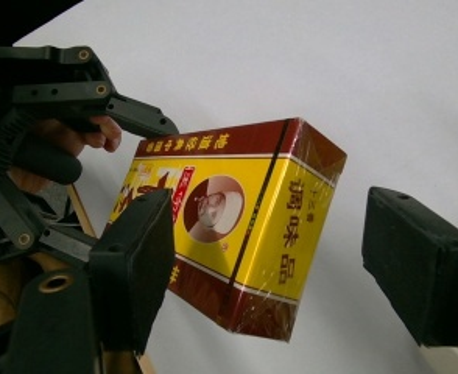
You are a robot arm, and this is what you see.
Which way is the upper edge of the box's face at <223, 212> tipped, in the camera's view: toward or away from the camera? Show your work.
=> Normal (right, down, forward): [-0.71, -0.29, -0.64]
Result: away from the camera
